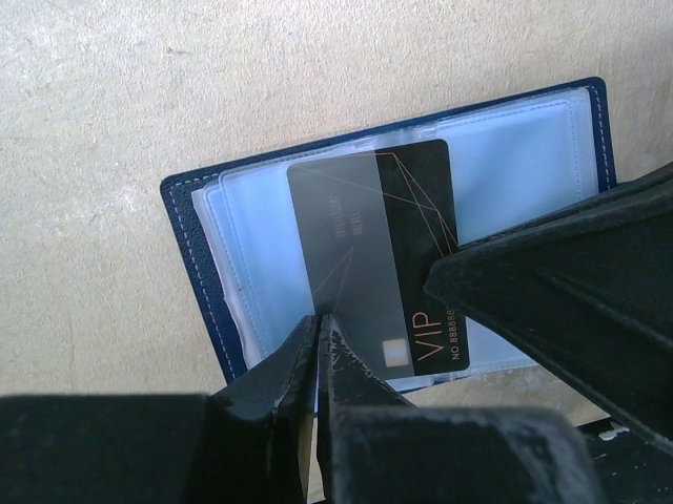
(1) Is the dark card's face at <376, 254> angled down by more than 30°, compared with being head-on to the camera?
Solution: no
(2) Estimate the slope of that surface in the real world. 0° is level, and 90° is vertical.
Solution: 4°
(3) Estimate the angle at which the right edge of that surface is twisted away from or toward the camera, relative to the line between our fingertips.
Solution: 1° away
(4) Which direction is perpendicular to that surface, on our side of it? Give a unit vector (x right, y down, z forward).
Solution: [0.02, 0.23, -0.97]
